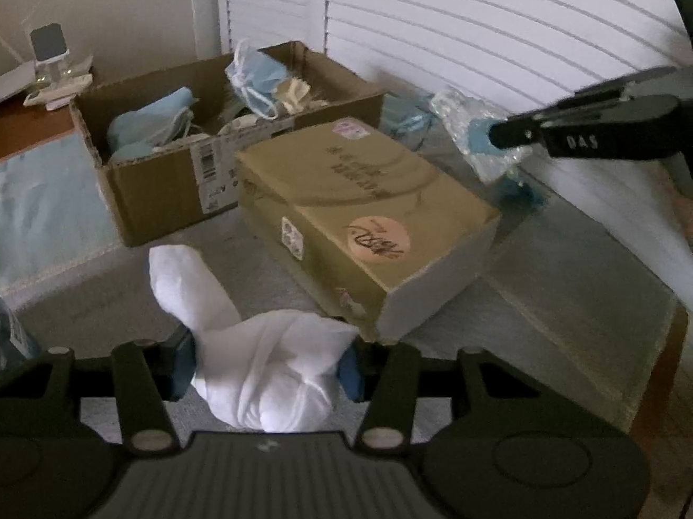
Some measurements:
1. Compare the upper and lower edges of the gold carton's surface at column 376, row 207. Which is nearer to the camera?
Lower.
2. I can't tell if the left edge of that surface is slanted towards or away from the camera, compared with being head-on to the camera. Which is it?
Towards.
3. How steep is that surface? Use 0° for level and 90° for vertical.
0°.
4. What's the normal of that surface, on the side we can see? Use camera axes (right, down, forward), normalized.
(0.11, -0.67, -0.73)
